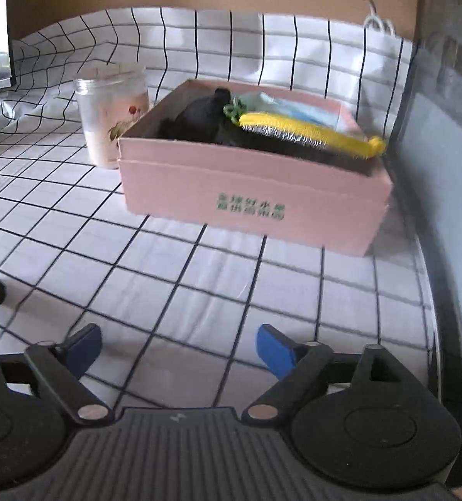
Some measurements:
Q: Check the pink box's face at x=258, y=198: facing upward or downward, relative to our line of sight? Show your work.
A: Normal (right, down, forward): (-0.17, 0.71, -0.69)
Result: downward
